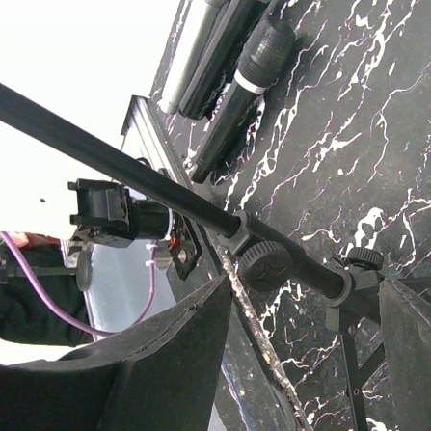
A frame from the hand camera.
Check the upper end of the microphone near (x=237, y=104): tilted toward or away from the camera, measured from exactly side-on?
toward the camera
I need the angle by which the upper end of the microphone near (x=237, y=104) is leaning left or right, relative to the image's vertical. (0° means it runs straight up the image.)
right by 29 degrees
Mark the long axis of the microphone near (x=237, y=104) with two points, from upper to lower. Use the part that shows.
(x=283, y=20) and (x=195, y=182)
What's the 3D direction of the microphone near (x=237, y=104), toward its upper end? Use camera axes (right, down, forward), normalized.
[0.37, -0.58, -0.72]
